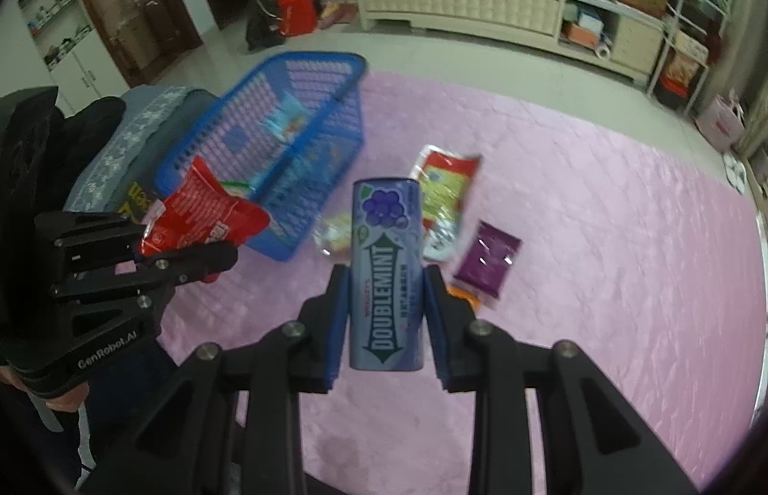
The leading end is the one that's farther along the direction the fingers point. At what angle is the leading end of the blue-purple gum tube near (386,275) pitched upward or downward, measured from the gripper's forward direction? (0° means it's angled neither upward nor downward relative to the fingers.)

Up by 57 degrees

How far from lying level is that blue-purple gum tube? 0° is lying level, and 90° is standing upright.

17 degrees

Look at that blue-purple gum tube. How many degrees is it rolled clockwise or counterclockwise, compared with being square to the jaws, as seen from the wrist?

CCW by 1 degree

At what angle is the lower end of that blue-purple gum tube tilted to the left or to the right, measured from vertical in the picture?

Right by 1 degree

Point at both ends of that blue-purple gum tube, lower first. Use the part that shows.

(388,371) and (385,178)

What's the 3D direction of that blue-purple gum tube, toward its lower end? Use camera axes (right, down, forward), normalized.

[0.01, 0.99, -0.14]

